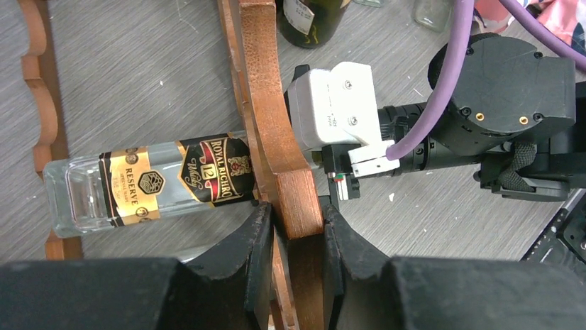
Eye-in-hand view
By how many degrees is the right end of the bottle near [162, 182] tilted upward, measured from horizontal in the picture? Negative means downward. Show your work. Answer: Ends: right [251, 159]; left [48, 210]
Result: 14
